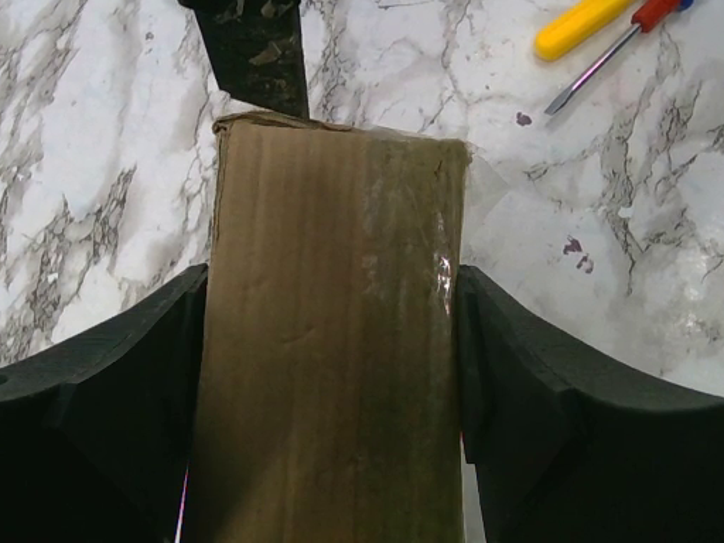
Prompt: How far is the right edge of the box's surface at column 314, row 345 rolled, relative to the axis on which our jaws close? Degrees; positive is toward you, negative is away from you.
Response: -3

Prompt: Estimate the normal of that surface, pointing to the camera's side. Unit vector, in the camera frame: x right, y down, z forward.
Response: [0.06, -0.13, -0.99]

